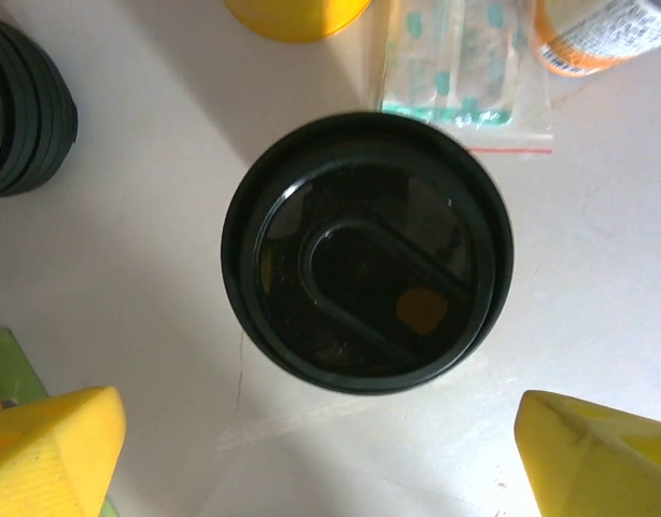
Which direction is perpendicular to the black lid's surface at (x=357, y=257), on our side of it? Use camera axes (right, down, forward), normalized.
[-0.04, 0.21, -0.98]

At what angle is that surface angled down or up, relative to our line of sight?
down by 12 deg

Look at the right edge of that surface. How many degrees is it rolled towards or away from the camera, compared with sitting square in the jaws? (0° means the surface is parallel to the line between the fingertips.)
towards by 4 deg

